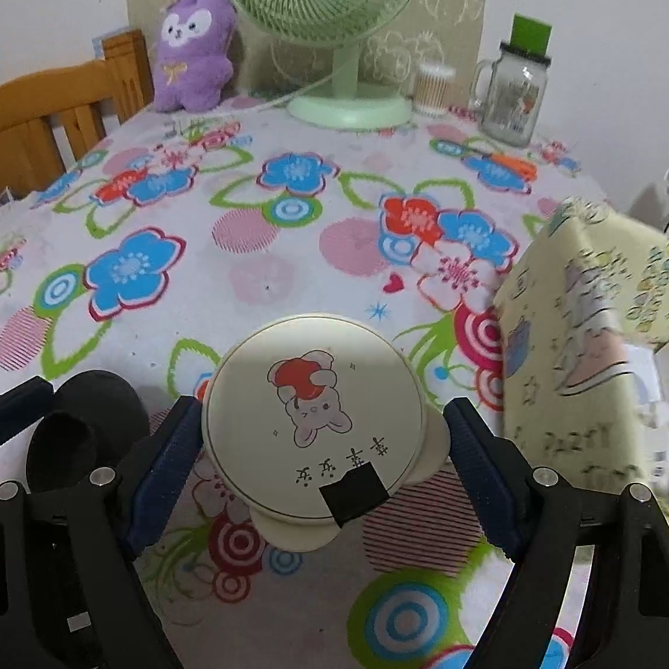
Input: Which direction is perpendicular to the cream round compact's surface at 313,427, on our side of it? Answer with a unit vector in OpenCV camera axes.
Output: [0.01, -0.49, -0.87]
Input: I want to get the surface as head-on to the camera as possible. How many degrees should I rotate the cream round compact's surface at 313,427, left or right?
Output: Turn it right by 3°.
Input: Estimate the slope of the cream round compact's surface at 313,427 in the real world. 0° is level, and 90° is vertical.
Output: 6°.
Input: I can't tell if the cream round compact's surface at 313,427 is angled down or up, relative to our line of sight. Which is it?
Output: Up.
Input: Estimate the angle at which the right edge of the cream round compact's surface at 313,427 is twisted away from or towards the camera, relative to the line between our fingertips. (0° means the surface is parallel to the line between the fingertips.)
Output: Towards the camera by 1°.
